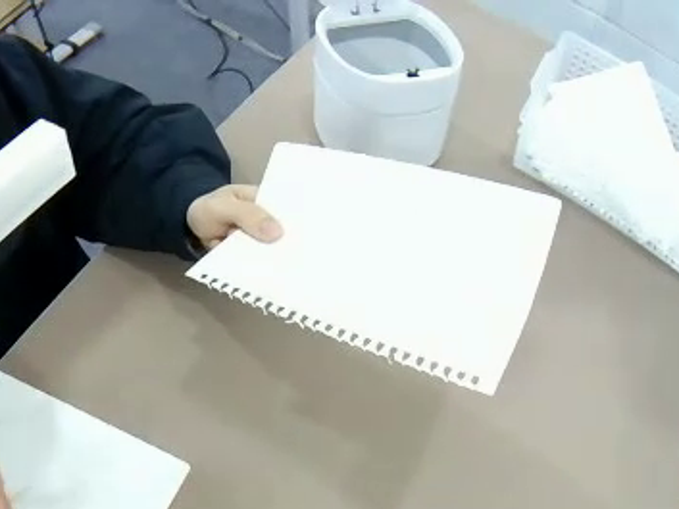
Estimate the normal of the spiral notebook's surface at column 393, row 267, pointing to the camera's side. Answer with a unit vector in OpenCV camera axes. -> (-0.31, -0.48, -0.82)
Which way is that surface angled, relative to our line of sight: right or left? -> Left
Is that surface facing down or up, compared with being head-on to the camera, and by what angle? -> Up by 29°
